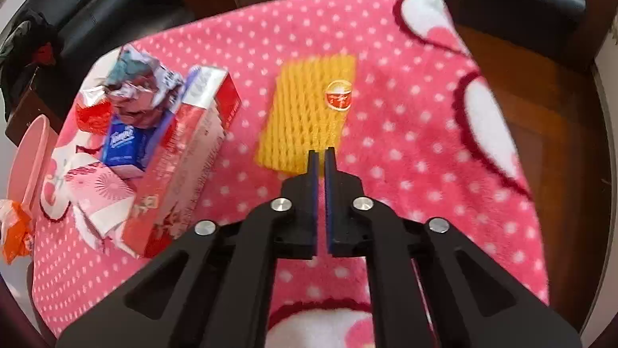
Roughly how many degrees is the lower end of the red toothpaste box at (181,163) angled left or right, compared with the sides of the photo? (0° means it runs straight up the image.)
Left by 25 deg.
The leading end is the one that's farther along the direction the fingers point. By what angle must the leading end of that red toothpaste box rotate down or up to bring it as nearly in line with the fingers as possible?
Turn it down by 37 deg.
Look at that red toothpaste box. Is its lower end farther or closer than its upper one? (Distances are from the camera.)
Closer.
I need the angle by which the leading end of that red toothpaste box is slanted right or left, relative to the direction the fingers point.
Right by 17 deg.
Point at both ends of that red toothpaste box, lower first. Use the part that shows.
(143,256) and (229,73)
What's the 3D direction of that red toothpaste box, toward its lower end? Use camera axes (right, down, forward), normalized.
x=-0.26, y=0.92, z=-0.30
